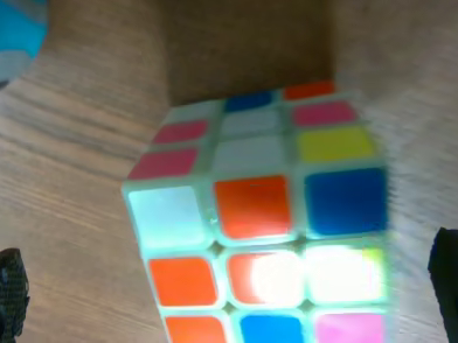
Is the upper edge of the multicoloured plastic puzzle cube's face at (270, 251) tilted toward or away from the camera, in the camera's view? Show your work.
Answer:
Normal (right, down, forward): [-0.09, 0.47, -0.88]
Result: toward
